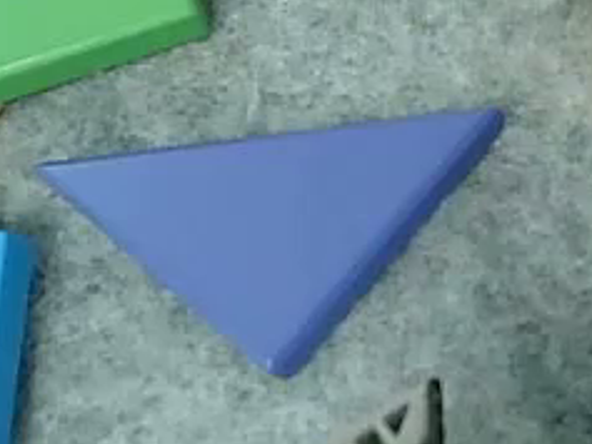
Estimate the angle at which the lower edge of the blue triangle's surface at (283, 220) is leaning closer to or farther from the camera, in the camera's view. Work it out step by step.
Normal (right, down, forward): [-0.27, -0.25, -0.93]
Result: Closer to the camera by 15°
